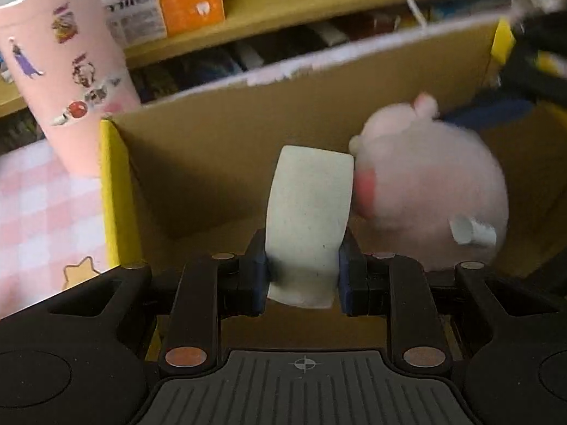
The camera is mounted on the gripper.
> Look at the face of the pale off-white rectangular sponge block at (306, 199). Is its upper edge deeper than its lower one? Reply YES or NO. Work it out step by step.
Normal (right, down, forward): [-0.01, -0.50, -0.87]
Result: YES
